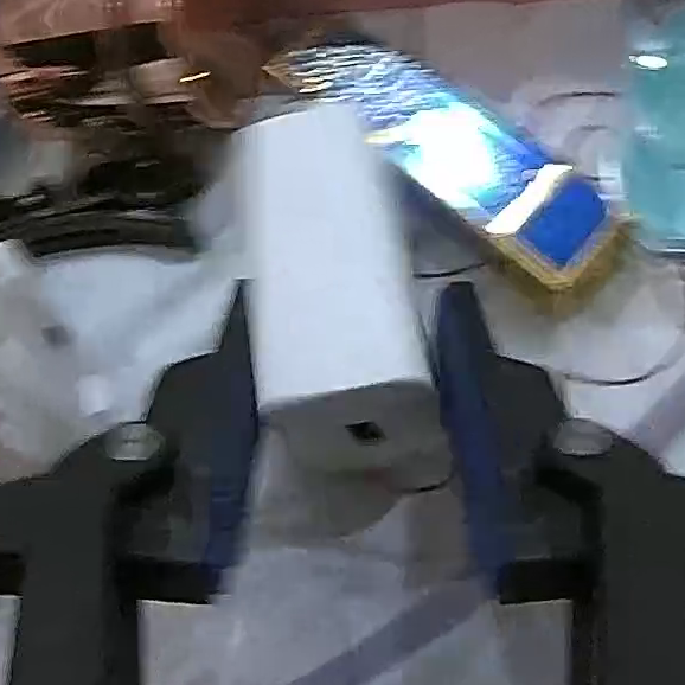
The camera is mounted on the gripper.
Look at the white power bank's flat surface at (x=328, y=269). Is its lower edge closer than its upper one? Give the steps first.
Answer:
Normal (right, down, forward): [-0.24, -0.36, -0.90]
Result: Yes.
